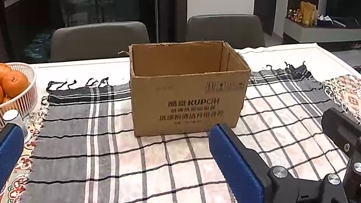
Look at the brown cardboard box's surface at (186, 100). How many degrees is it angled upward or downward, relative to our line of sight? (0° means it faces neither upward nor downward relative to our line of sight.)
downward by 38°
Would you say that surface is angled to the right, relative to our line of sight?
yes
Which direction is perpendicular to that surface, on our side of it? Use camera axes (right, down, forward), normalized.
[0.18, 0.61, -0.77]
